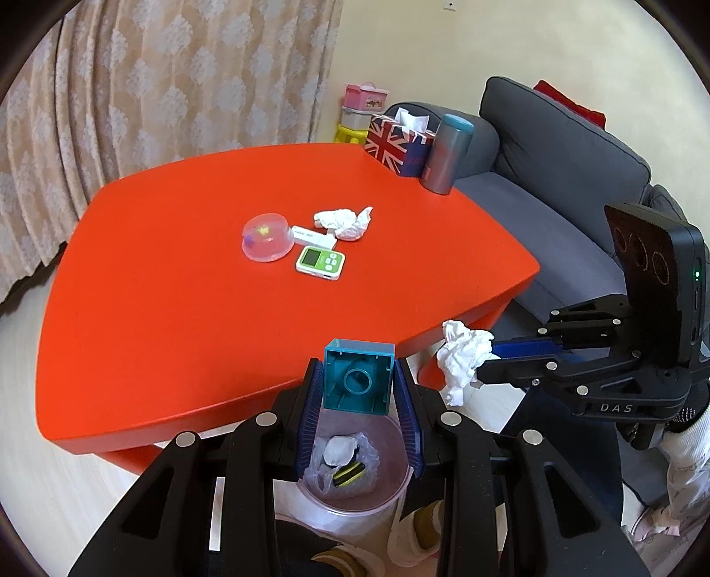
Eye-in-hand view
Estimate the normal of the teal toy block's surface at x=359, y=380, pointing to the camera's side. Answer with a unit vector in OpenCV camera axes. (-0.14, 0.04, -0.99)
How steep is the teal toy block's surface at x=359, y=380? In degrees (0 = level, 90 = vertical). 49°.
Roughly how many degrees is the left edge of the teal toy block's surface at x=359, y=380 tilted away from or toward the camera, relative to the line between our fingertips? Away from the camera by 8°.
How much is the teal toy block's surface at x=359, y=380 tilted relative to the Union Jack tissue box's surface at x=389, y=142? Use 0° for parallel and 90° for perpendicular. 58°.
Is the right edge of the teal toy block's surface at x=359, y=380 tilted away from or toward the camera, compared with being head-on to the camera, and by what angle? Toward the camera by 7°.
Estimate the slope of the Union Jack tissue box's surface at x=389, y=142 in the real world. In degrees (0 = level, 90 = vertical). 89°.
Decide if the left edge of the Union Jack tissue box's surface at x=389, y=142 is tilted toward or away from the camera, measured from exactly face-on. Away from the camera.
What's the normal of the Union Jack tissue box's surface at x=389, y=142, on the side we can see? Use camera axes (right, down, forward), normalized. (-0.89, 0.21, -0.41)
